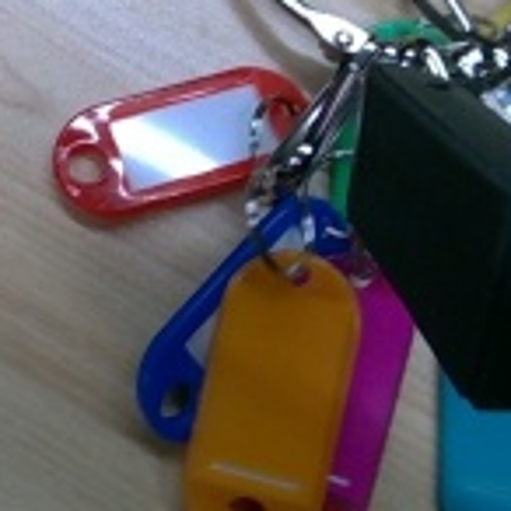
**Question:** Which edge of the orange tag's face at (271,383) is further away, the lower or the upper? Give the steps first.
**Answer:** Normal (right, down, forward): [0.11, 0.14, -0.98]
Result: lower

